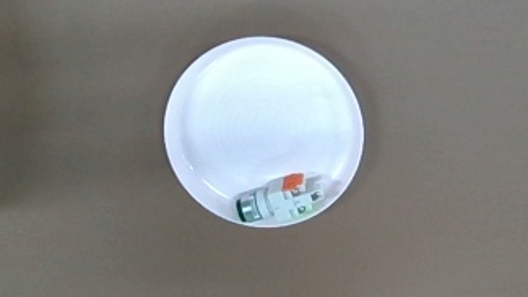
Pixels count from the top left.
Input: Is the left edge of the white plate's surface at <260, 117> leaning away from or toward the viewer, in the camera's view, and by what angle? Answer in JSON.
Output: {"direction": "away", "degrees": 7}
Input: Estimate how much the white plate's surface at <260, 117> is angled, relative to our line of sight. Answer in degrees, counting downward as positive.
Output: 16
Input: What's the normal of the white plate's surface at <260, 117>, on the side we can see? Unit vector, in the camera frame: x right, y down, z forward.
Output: [-0.11, 0.32, -0.94]
